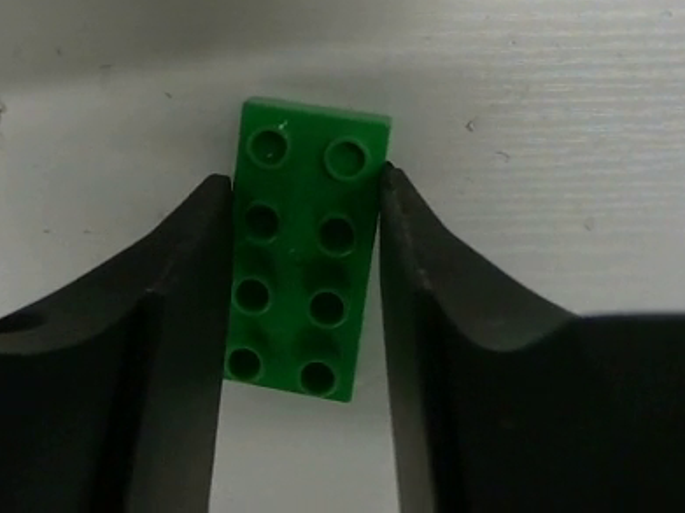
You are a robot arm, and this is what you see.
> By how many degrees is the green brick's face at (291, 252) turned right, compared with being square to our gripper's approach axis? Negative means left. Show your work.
Normal (right, down, forward): x=-0.04, y=0.33, z=-0.94
Fingers: x=-0.01, y=-0.89, z=0.46
Result: -4
